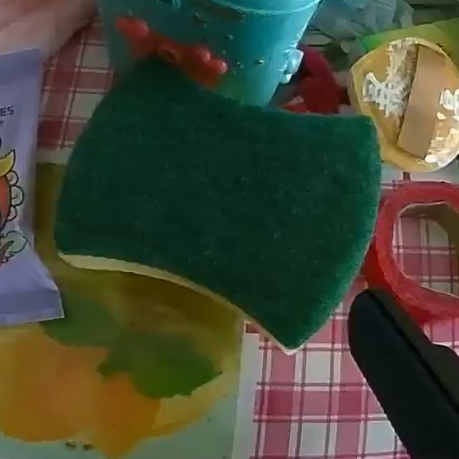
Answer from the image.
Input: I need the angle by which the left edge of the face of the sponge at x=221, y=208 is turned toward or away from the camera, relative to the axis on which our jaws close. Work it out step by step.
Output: Normal (right, down, forward): (-0.05, -0.22, -0.97)
Line between the fingertips: (0.98, -0.01, 0.21)
Result: away by 14°
